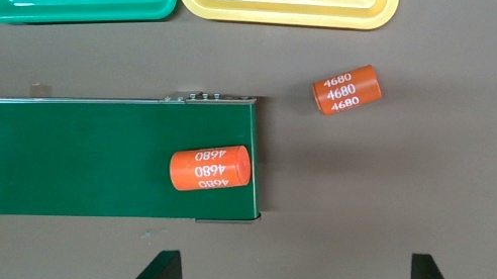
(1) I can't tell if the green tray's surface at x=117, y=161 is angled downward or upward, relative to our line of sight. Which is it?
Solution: downward
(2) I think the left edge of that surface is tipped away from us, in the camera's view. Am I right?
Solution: yes
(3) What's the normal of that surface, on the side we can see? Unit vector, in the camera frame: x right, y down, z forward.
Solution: [-0.19, 0.29, -0.94]
